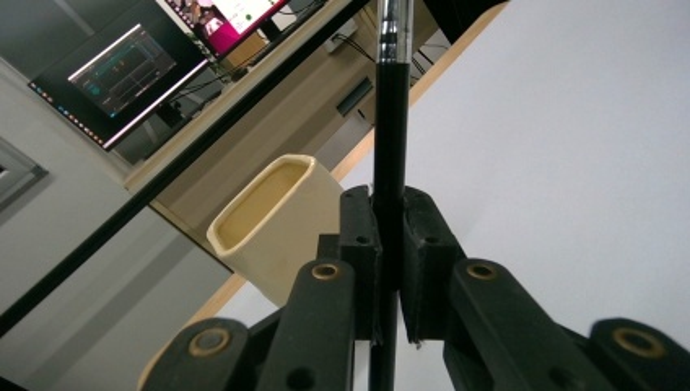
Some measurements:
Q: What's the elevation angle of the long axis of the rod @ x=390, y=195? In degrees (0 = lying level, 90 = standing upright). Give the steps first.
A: Ends: upper x=394, y=0; lower x=386, y=390
Axis, lower to upper (right, down, forward): (0.00, -0.99, -0.15)
Up: (-0.60, -0.68, -0.43)
Result: 47°
